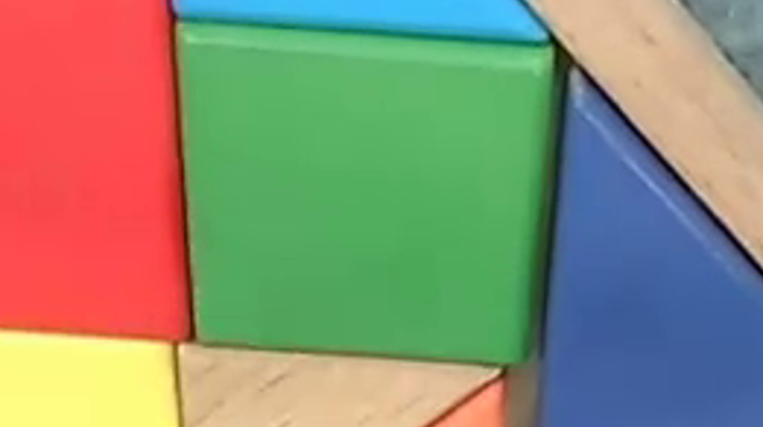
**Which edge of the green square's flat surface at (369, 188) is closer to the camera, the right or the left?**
Right.

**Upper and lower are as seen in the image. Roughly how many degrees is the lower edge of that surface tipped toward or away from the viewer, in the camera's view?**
Away by 26°.

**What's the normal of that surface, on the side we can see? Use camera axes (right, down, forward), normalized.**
[-0.14, 0.46, -0.88]

